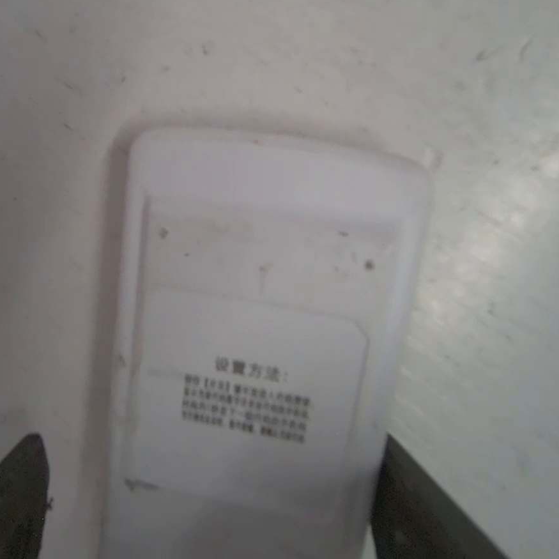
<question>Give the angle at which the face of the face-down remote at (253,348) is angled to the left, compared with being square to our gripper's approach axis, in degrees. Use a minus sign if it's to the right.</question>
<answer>11</answer>
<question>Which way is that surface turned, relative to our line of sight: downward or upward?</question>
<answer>Down.</answer>
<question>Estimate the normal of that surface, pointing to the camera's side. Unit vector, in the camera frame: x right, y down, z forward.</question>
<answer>(0.03, 0.28, -0.96)</answer>
